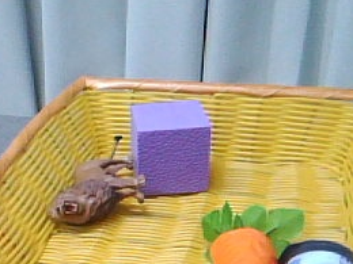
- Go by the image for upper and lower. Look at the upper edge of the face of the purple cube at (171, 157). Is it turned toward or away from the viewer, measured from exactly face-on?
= toward
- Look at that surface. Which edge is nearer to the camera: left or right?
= the left edge
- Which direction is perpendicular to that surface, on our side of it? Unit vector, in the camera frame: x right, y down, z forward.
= x=0.19, y=0.43, z=-0.88
